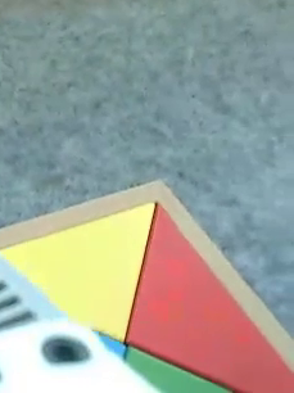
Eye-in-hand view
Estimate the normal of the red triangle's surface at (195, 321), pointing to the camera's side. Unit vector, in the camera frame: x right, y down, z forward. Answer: (0.25, -0.62, -0.74)
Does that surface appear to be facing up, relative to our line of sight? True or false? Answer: True.
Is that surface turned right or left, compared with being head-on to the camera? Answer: Right.
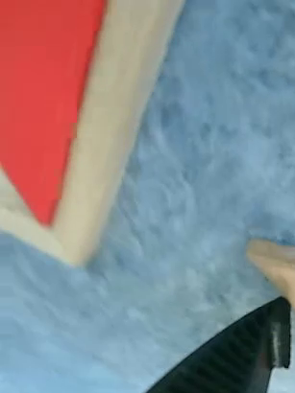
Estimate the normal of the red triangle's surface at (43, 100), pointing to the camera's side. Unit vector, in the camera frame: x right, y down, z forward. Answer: (-0.45, 0.49, -0.75)
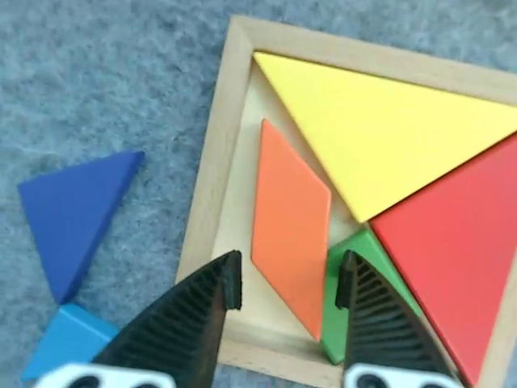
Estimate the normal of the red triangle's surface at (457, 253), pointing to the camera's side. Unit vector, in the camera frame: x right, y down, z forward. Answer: (-0.07, 0.05, -1.00)
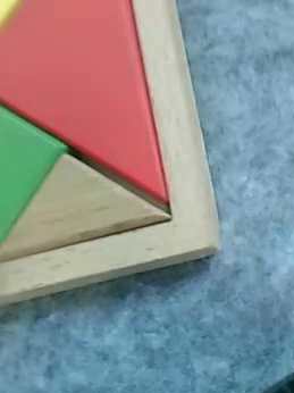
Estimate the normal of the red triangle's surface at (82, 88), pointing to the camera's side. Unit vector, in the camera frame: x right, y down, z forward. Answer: (-0.42, -0.29, -0.86)
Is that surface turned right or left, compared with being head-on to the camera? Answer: Left.
